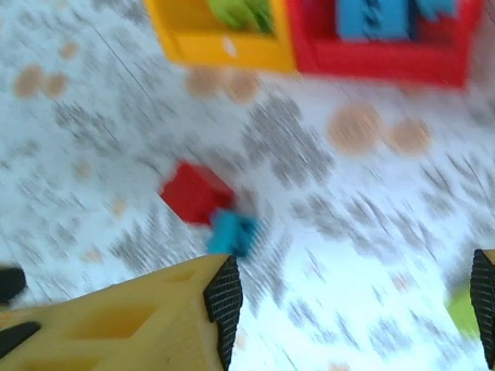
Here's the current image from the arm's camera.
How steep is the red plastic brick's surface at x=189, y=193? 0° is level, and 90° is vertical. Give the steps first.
Normal (right, down, forward): [-0.48, -0.17, -0.86]
Up: [-0.49, -0.15, -0.86]
Result: 2 degrees
